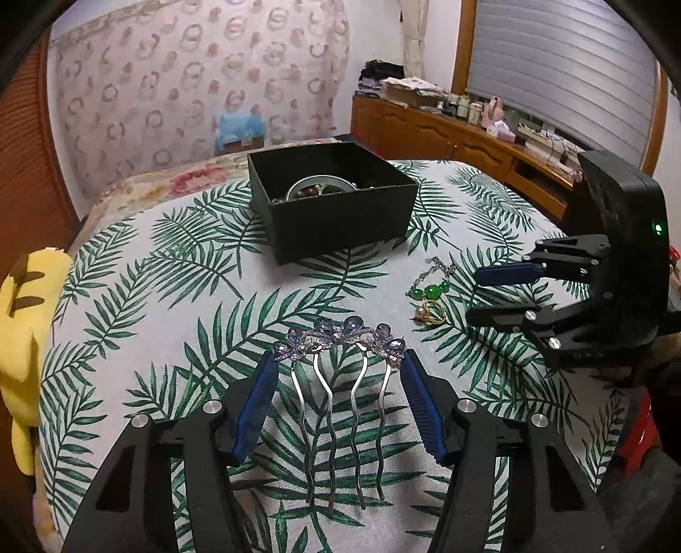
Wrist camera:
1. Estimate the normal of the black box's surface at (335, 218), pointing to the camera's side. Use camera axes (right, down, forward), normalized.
[0.41, 0.68, -0.61]
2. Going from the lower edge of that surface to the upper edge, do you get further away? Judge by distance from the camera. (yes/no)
no
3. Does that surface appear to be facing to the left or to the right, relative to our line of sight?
right
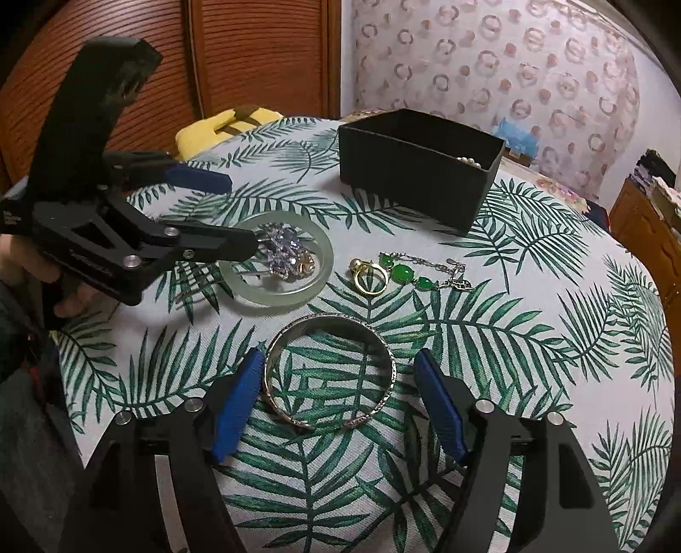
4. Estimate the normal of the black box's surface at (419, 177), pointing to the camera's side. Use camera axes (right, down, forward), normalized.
[-0.61, 0.62, -0.50]
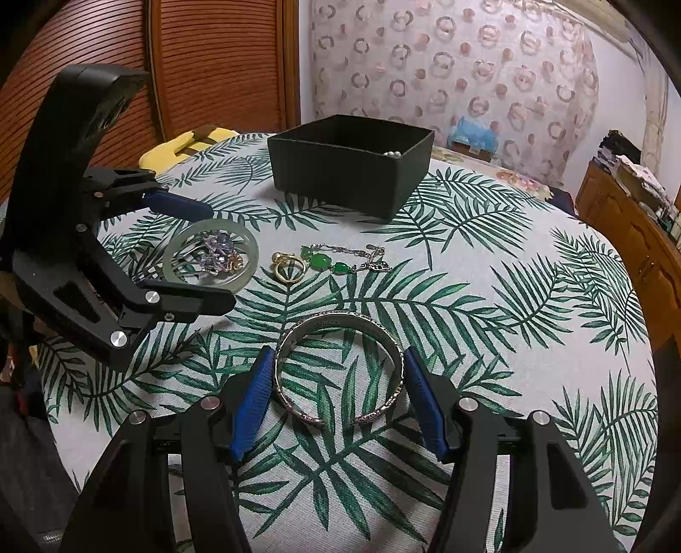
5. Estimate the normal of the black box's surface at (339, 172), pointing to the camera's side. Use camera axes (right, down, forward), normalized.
[-0.50, 0.64, -0.58]
